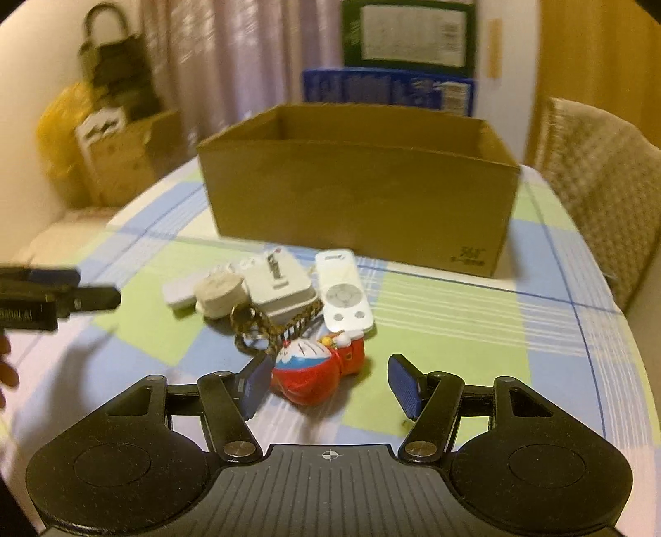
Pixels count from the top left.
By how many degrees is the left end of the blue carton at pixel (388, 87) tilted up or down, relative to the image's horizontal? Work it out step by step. Ends: left (302, 84); right (474, 100)
Result: 5° up.
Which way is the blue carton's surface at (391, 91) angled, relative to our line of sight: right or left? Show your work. Normal (right, down, forward): x=-0.33, y=0.60, z=-0.72
Result: Left.
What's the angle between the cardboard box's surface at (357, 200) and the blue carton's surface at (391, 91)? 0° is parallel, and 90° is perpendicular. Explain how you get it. Normal (right, down, forward): x=-0.29, y=0.64, z=-0.71
Other normal: x=-0.33, y=0.60, z=-0.72
Result: 3°.
